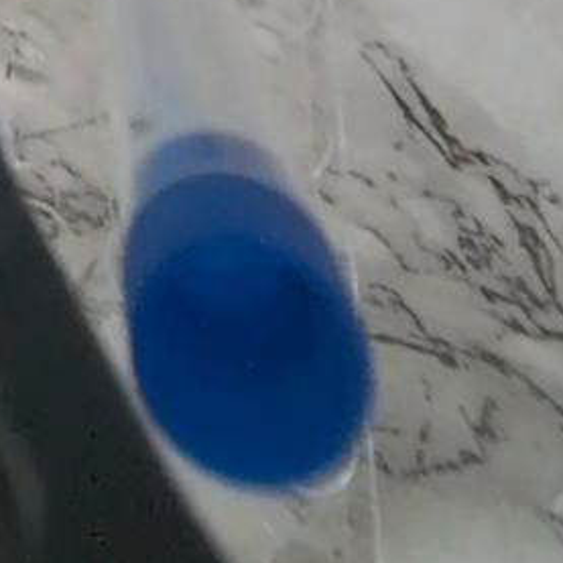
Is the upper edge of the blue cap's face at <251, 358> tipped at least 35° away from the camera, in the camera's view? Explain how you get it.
Normal (right, down, forward): [0.10, 0.33, -0.94]
Result: No.

